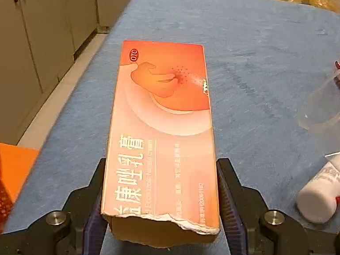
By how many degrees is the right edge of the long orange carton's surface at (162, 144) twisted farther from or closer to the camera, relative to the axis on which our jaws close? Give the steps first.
Normal (right, down, forward): x=0.14, y=-0.54, z=-0.83
Line between the fingertips: x=1.00, y=0.00, z=0.03
Result: 6° farther.

